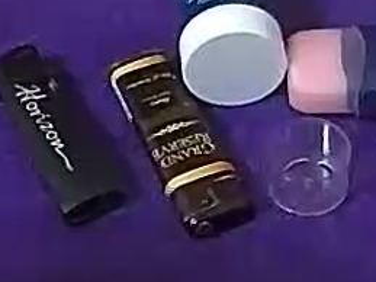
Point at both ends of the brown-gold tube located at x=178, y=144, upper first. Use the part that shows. x=129, y=55 and x=227, y=233
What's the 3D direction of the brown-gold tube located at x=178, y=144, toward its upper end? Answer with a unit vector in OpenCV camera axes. x=-0.38, y=-0.69, z=0.61
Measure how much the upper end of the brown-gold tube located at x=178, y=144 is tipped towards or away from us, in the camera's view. away by 39 degrees
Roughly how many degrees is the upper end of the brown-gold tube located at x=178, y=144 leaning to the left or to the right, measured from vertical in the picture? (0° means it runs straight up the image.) left by 29 degrees
